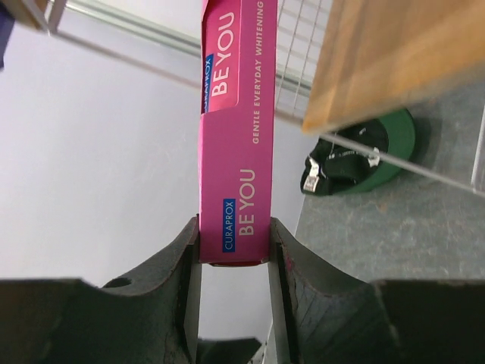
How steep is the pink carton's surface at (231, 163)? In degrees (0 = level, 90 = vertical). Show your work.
Normal (right, down, forward): x=0.13, y=-0.01, z=-0.99
Up: x=-0.93, y=-0.25, z=-0.26
Result: 82°.

